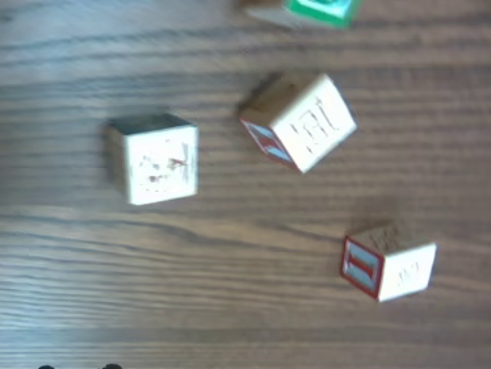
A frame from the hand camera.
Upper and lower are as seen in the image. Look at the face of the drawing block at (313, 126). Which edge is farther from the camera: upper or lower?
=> the lower edge
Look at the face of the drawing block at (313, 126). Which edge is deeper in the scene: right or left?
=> the right edge
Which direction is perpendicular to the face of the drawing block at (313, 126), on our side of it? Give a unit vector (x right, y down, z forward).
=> [0.50, 0.33, -0.80]
